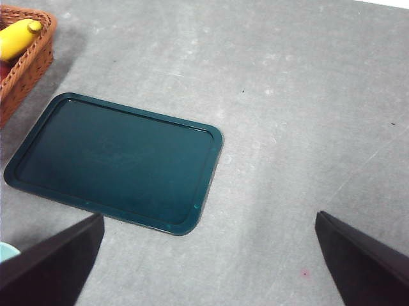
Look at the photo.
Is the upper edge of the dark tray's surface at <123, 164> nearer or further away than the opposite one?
further away
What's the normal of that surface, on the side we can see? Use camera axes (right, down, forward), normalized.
[-0.02, -0.49, -0.87]
